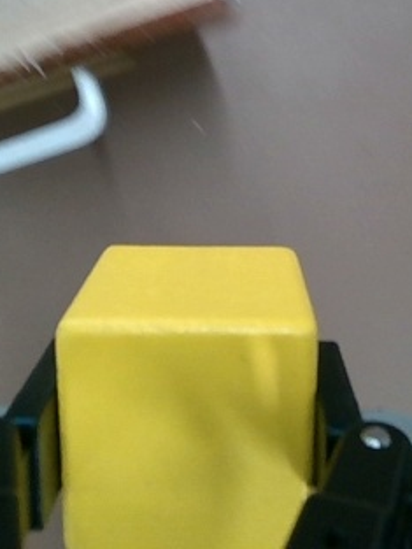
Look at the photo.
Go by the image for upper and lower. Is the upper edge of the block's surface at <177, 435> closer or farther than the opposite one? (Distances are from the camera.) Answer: Closer.
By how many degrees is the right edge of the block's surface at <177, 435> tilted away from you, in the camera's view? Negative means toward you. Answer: -5
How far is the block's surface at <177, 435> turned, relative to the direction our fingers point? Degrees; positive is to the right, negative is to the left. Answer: 0
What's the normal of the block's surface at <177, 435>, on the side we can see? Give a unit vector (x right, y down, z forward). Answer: [-0.04, 0.26, -0.96]
